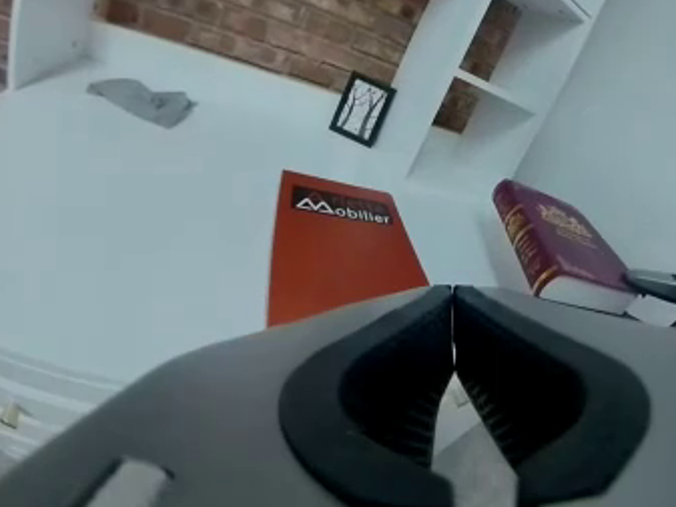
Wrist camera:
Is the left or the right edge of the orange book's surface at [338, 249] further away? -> the right edge
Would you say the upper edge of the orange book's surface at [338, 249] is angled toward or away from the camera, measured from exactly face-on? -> away from the camera
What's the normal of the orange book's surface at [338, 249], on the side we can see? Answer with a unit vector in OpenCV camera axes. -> x=0.28, y=-0.69, z=-0.67
